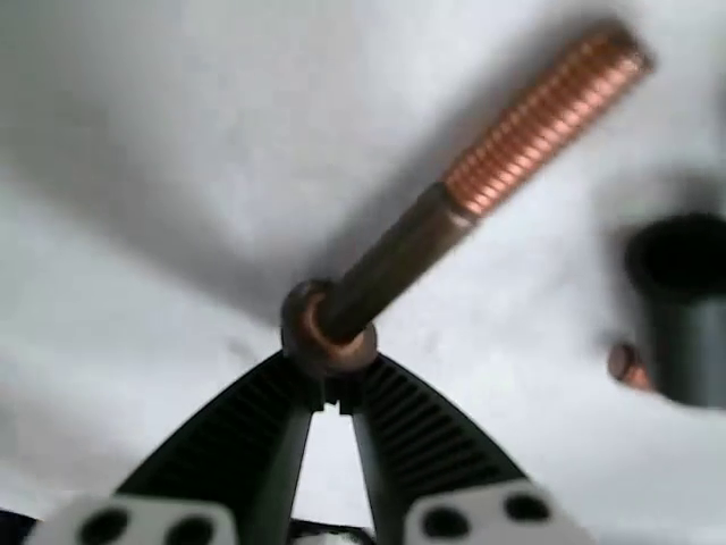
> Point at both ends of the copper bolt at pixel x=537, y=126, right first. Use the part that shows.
x=633, y=39 and x=454, y=200
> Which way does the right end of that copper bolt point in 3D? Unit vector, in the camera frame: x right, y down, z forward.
(0.58, -0.54, -0.61)
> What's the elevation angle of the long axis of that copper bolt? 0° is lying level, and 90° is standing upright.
3°.
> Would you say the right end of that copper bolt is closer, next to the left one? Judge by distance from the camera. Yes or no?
Yes.
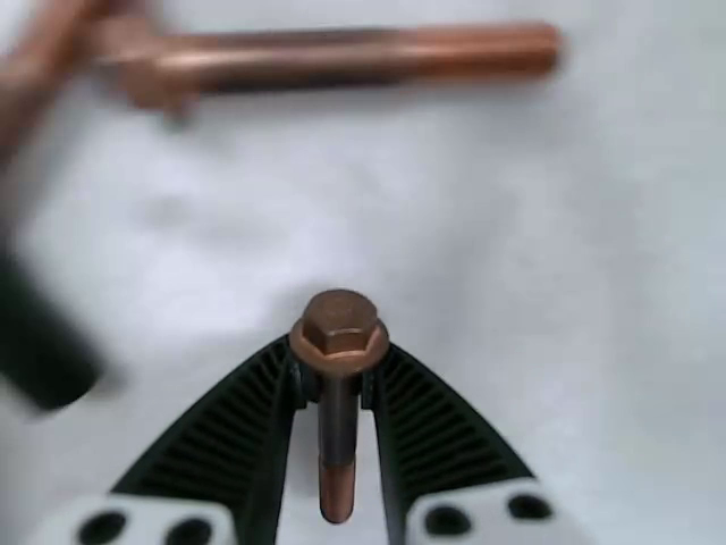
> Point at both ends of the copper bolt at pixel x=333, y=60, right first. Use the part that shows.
x=560, y=46 and x=101, y=73
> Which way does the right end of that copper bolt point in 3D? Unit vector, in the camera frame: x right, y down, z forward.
(0.99, -0.09, 0.07)
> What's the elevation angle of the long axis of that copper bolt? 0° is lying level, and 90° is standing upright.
3°.
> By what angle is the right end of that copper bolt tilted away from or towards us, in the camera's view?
Away by 3°.
